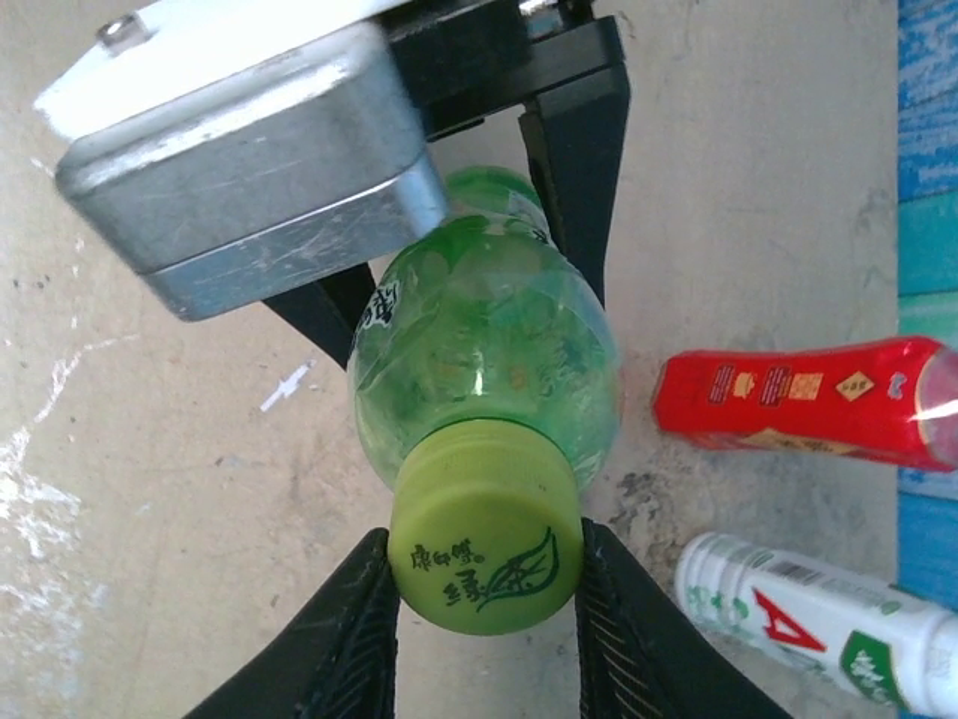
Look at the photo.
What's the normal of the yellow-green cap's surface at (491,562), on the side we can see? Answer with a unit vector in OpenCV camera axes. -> [0.03, 0.36, -0.93]
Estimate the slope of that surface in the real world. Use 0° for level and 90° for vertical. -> 33°.
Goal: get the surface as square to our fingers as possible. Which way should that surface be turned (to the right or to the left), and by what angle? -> Turn it 2° to the left.
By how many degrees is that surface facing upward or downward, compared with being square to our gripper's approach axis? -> 7° upward.
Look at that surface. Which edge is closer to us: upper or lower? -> The upper edge.
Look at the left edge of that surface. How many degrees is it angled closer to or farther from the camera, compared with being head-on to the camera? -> 3° closer to the camera.
